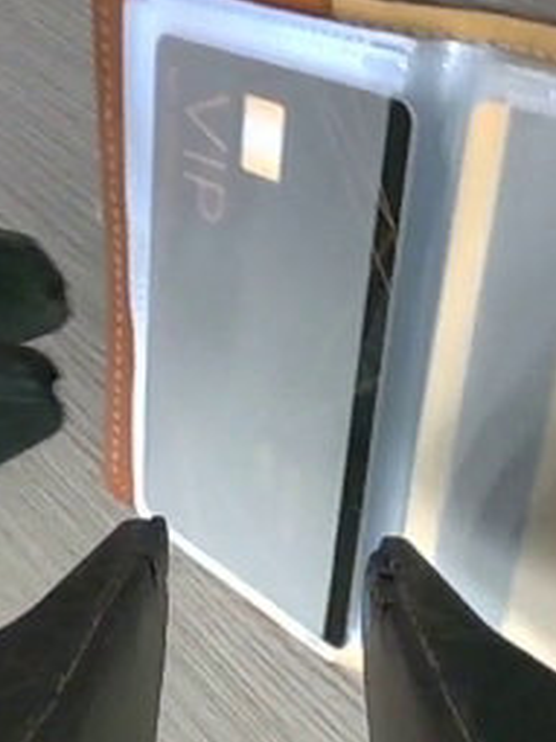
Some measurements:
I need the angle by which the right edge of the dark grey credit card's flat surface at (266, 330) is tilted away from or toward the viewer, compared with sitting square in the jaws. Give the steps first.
Normal (right, down, forward): x=-0.75, y=0.24, z=-0.62
Line between the fingertips: x=1.00, y=0.01, z=0.00
Result: 48° toward the viewer
